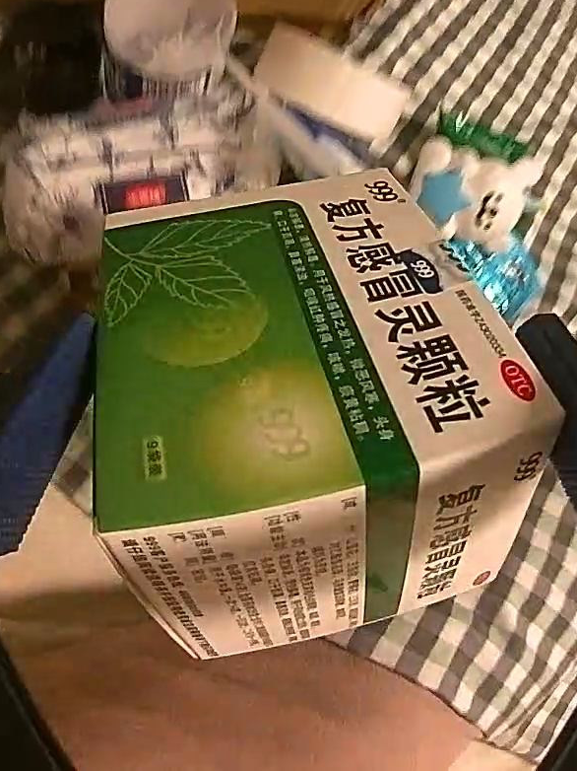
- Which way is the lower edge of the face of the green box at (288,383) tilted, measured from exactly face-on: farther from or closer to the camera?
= Closer.
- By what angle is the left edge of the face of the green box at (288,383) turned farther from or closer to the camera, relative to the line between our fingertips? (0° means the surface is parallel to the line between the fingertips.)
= 3° farther.
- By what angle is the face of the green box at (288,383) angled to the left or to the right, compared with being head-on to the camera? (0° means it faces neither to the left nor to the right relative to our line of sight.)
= 6° left.
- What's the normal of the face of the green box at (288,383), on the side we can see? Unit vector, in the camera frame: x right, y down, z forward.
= [-0.08, -0.61, -0.79]
